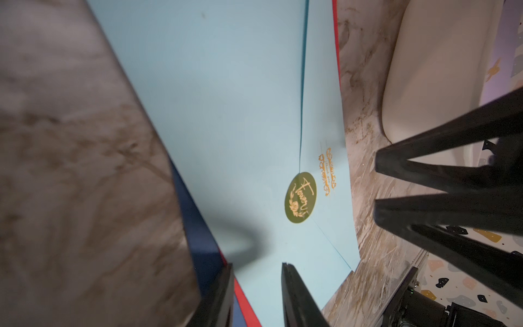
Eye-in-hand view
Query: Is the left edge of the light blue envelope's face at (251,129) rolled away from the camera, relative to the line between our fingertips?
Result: nope
